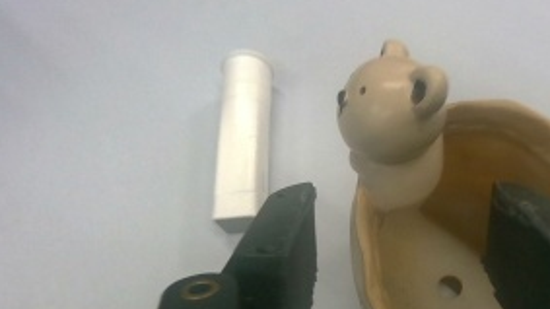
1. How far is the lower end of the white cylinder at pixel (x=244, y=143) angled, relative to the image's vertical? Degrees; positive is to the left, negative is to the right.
3
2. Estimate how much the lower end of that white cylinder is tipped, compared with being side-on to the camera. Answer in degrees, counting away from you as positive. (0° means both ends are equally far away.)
-34
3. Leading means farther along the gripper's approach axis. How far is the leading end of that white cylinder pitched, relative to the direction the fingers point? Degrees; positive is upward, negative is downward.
49
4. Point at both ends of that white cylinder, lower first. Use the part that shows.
(x=239, y=230) and (x=249, y=51)
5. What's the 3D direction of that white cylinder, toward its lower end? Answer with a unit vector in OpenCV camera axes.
[-0.03, 0.85, -0.52]
